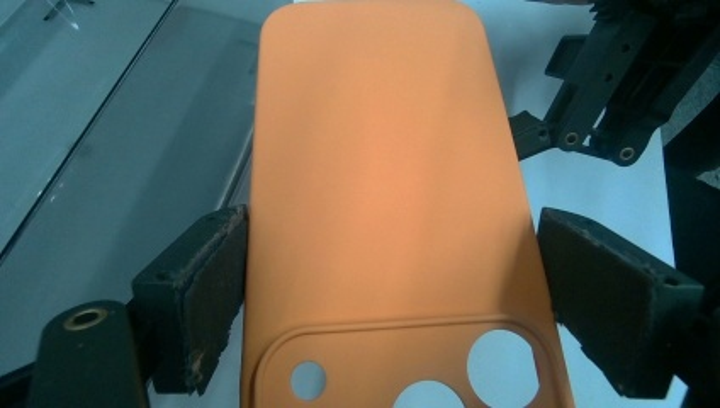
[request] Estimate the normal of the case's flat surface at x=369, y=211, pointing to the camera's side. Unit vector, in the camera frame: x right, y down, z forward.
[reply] x=0.02, y=-0.38, z=-0.93
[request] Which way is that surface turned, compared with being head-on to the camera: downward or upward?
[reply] upward
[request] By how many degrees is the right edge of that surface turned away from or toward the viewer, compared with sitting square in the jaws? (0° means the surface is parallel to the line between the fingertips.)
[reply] away from the viewer by 1 degree
